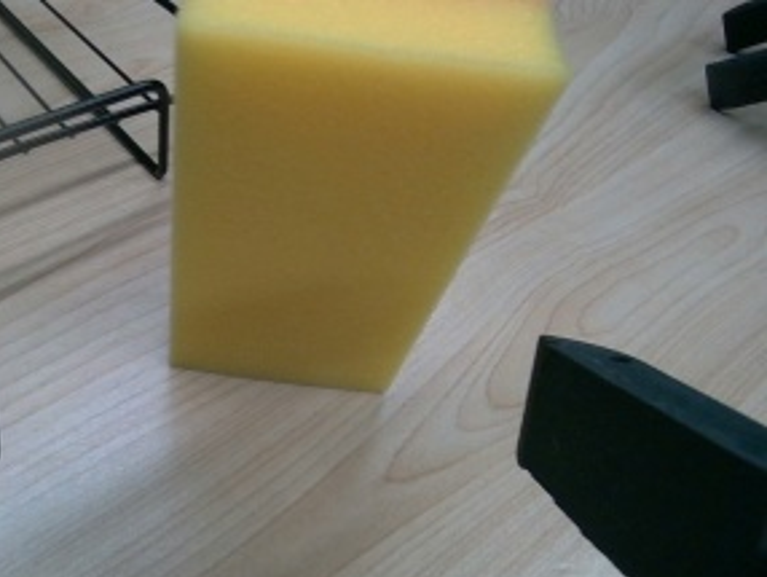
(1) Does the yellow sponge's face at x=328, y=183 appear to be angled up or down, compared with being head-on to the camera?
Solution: Down
